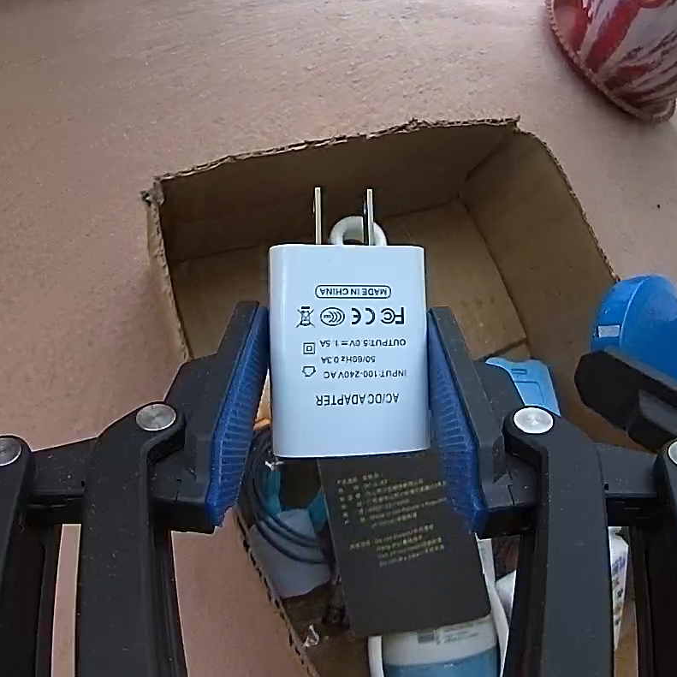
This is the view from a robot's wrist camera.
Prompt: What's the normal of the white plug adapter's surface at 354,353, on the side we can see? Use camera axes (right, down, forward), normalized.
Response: (0.16, 0.01, -0.99)

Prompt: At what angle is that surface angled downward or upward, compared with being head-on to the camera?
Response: Downward by 2 degrees.

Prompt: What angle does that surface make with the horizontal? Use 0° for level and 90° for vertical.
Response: 17 degrees.

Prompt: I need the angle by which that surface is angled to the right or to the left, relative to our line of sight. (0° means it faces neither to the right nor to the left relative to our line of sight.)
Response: To the right by 11 degrees.

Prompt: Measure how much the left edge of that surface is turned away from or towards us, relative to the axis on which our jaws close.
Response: Towards us by 9 degrees.

